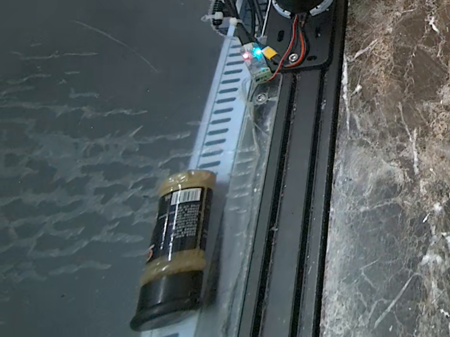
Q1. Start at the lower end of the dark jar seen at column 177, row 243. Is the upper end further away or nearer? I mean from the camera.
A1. further away

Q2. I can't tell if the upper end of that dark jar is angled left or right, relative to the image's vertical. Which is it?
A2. right

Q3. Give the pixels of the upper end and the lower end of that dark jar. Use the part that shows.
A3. column 189, row 170 and column 164, row 325

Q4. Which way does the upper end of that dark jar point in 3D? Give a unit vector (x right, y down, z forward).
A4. x=-0.02, y=-0.93, z=0.36

